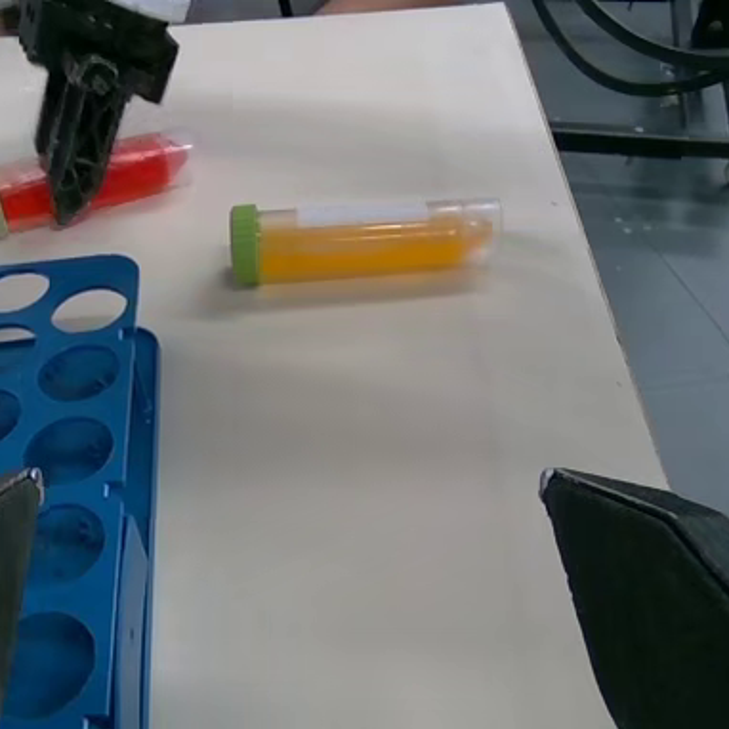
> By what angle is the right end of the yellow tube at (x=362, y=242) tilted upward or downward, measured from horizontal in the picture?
3 deg upward
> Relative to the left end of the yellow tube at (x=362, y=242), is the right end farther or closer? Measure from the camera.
farther
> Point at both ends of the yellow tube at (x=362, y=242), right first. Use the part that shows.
(x=500, y=234) and (x=231, y=249)
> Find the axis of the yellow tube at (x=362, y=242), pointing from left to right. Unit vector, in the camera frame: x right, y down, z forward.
[0.99, -0.04, 0.14]
